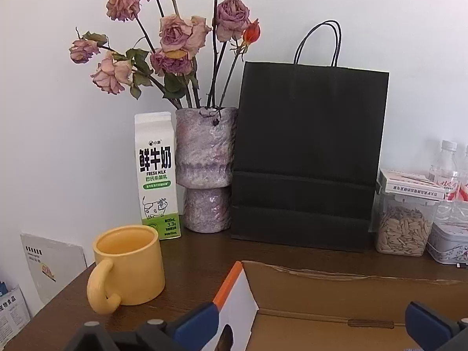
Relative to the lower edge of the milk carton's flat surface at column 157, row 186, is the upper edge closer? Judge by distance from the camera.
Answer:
Yes.
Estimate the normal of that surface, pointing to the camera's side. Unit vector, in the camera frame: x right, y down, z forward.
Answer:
[0.34, 0.18, -0.92]
